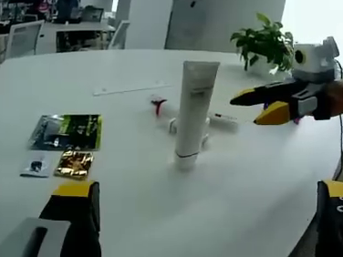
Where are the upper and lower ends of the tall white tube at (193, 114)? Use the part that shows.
(203, 59) and (183, 168)
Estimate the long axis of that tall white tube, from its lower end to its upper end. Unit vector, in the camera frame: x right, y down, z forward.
x=0.11, y=-0.84, z=-0.53
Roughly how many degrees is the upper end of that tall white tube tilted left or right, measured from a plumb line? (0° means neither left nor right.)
0 degrees
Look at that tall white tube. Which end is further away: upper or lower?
Lower
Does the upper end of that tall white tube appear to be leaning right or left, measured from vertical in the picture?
Right
